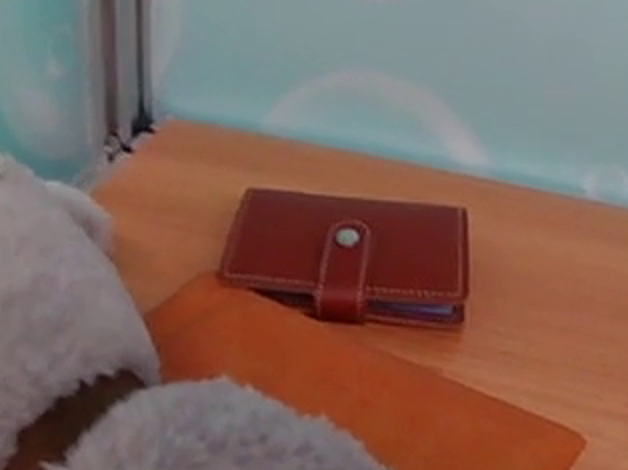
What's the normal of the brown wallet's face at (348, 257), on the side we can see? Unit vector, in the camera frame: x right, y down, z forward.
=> (-0.01, -0.80, -0.60)
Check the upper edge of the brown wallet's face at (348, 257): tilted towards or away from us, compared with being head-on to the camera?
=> Away from us.
